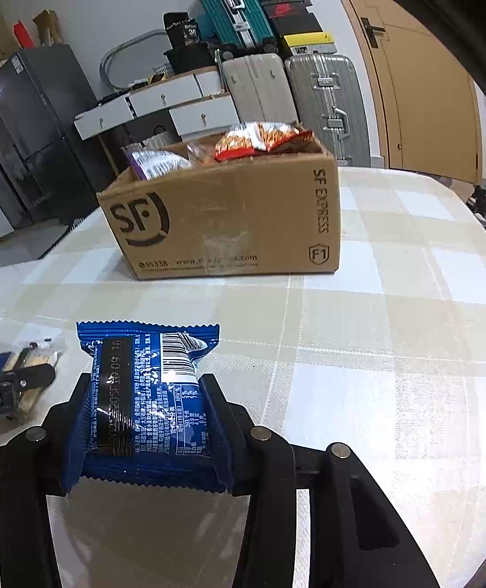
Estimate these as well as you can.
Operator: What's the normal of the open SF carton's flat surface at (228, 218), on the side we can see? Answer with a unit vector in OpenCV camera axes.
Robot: x=-0.13, y=0.67, z=-0.73
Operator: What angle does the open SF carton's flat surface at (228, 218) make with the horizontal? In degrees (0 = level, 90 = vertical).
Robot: 90 degrees
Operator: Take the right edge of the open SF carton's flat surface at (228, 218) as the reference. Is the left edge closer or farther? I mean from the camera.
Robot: farther
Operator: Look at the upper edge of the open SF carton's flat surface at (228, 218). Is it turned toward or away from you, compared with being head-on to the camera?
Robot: toward
